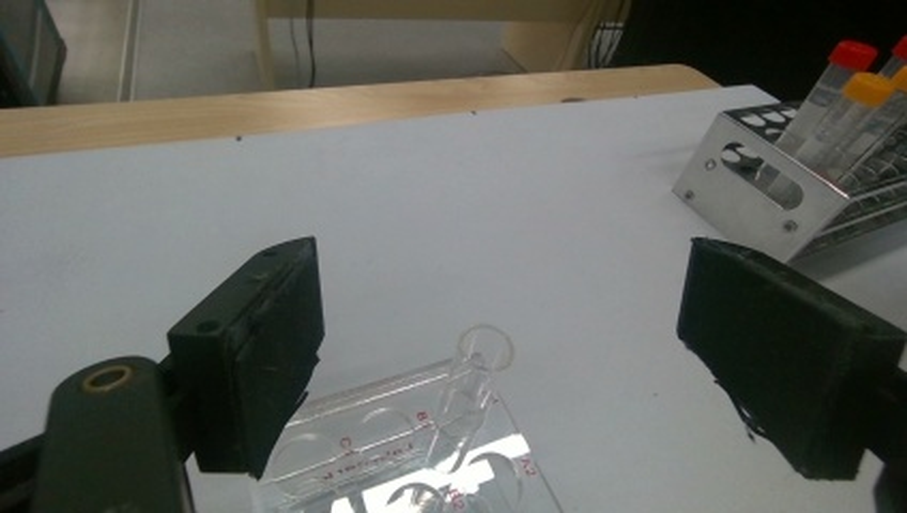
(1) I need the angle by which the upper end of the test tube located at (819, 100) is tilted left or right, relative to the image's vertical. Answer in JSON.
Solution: {"direction": "right", "degrees": 35}
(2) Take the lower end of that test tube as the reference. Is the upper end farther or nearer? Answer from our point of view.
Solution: nearer
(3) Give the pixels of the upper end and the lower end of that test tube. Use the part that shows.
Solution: (860, 42) and (784, 150)
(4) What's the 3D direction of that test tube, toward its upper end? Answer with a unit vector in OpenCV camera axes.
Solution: [0.13, -0.73, -0.67]
